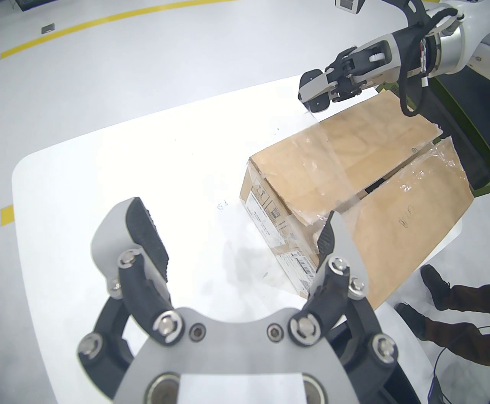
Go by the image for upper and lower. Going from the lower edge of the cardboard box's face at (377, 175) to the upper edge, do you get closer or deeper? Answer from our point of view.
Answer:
deeper
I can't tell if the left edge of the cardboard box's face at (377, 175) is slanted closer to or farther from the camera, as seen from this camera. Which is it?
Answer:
closer
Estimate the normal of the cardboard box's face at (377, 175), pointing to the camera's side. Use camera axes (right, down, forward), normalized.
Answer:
x=0.13, y=-0.26, z=-0.96
